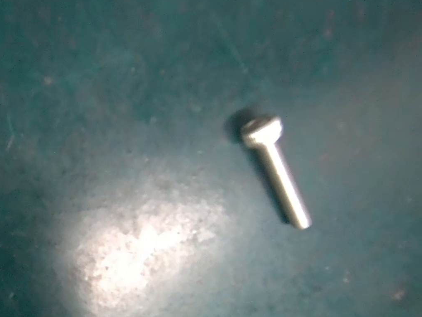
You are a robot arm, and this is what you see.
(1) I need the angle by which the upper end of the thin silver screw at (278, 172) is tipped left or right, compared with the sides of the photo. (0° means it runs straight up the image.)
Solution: left by 24°
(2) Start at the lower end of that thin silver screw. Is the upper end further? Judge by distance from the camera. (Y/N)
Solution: N
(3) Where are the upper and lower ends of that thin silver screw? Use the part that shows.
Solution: (254, 119) and (303, 229)
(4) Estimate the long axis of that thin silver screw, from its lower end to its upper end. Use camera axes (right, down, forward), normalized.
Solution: [-0.42, -0.84, -0.34]
